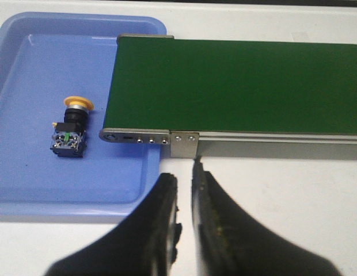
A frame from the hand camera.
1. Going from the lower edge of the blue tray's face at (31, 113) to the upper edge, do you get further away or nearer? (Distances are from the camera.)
Further away
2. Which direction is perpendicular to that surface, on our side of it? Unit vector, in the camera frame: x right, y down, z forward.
(0.01, -0.47, -0.88)
